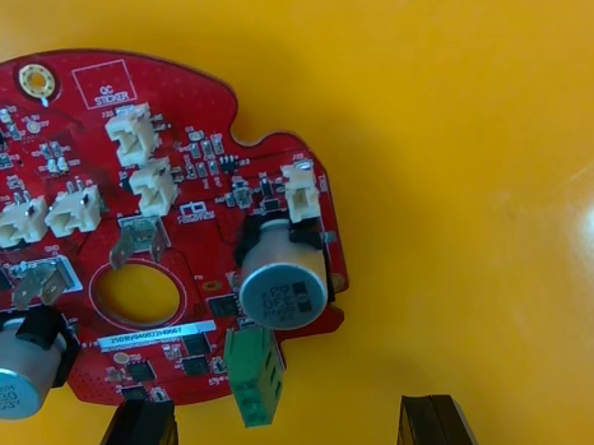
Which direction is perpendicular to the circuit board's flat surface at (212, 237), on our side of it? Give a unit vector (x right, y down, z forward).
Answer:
(0.04, 0.55, -0.83)
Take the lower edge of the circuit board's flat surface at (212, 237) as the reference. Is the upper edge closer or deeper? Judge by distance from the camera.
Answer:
Closer
